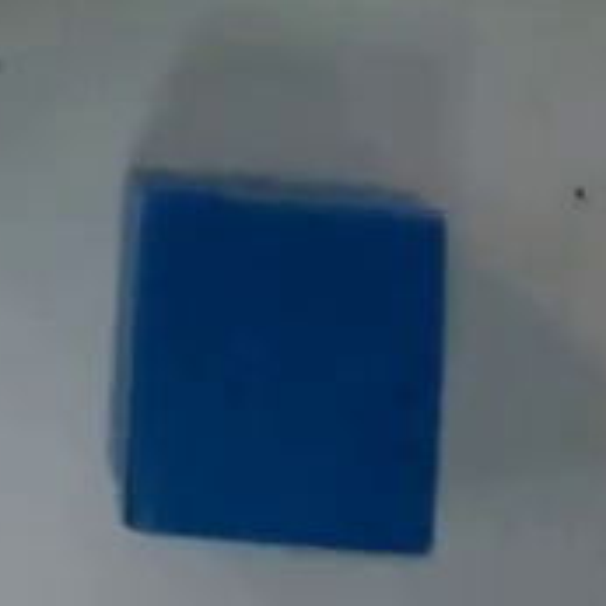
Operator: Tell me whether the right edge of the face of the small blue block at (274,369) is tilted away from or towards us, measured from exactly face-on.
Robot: Away.
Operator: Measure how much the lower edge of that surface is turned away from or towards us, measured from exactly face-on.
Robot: 9 deg away.
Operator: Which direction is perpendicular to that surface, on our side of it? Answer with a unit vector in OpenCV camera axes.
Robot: (0.16, 0.13, -0.98)
